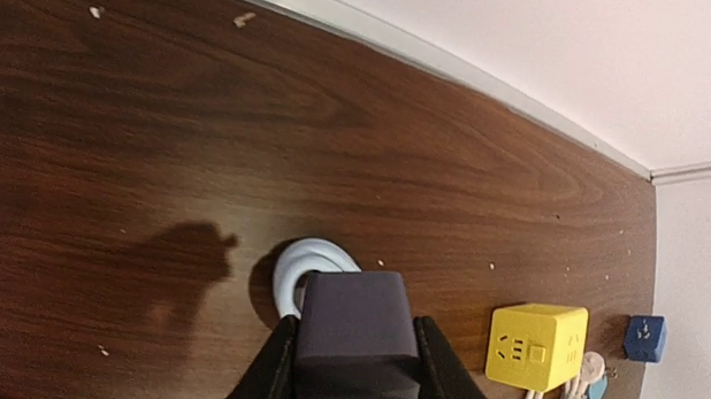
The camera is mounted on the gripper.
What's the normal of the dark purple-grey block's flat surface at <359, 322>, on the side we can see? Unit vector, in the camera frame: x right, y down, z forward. [0.00, -0.93, -0.37]
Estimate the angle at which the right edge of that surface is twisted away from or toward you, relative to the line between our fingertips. 0°.
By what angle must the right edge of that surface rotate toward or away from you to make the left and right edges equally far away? 0°.
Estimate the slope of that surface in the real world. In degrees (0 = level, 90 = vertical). 70°.
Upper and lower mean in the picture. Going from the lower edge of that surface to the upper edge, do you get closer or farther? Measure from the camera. Farther.
